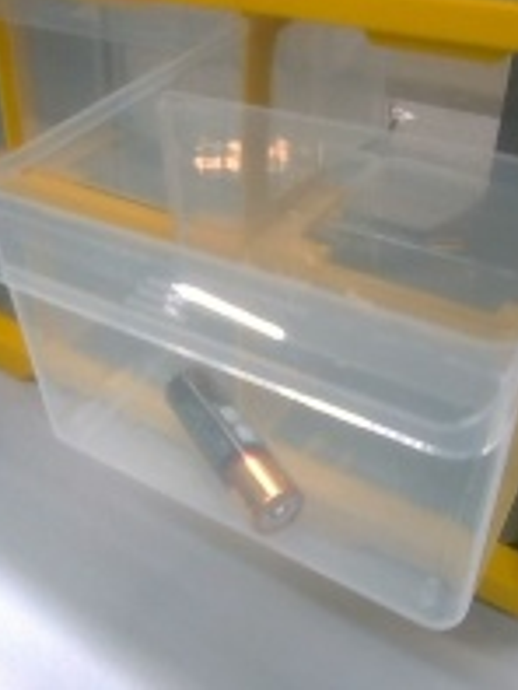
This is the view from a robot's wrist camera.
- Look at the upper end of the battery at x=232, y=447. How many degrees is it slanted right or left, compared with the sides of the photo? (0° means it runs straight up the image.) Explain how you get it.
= Ends: upper x=177, y=377; lower x=290, y=520
Result: 38 degrees left
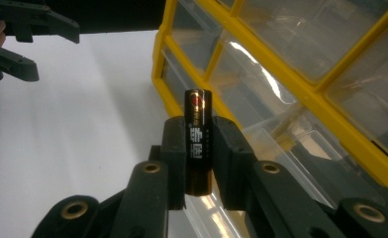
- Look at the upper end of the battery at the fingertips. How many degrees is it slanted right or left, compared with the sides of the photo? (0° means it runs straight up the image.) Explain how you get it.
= Ends: upper x=199, y=89; lower x=199, y=195
Result: 0 degrees
